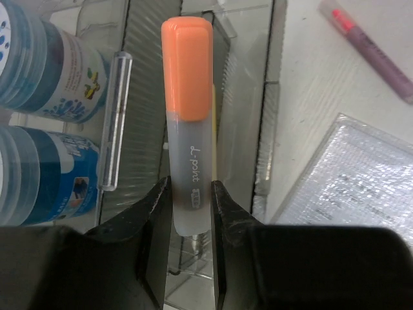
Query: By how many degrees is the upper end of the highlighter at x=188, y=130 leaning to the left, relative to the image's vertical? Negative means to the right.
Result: 1
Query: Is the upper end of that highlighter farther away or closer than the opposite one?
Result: closer
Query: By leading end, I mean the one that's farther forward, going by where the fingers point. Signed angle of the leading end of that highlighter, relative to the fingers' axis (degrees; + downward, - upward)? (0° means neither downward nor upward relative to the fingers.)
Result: -62
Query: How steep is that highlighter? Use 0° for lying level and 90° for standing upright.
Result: 24 deg
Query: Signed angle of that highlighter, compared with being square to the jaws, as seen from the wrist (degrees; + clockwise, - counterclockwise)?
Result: 0
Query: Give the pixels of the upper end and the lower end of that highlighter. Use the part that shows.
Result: x=185, y=17 and x=191, y=235
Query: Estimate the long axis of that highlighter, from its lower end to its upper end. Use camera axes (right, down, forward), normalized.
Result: x=0.00, y=-0.93, z=-0.38
